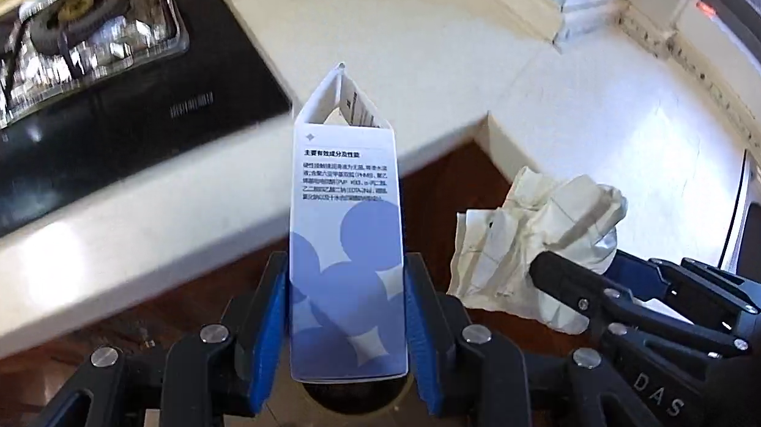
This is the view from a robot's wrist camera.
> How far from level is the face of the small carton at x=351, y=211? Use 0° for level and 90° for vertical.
13 degrees.
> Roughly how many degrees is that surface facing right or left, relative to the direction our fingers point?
Right by 7 degrees.
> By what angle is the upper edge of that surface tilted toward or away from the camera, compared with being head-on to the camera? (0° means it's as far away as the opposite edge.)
Away from the camera by 15 degrees.
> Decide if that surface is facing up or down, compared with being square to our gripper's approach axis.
Up.
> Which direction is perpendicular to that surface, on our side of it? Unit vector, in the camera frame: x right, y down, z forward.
(0.19, -0.25, -0.95)
